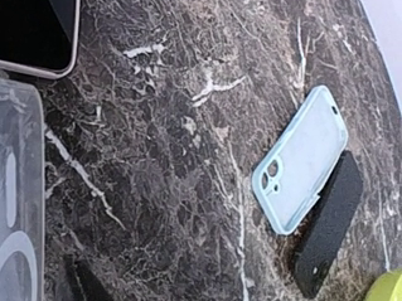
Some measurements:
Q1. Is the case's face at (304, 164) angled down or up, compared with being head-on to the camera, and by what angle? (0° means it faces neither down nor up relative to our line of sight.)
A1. 5 degrees up.

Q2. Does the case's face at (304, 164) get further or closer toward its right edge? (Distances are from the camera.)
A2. Further.

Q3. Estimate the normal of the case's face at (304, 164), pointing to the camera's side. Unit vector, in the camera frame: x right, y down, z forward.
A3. (0.61, -0.07, -0.79)

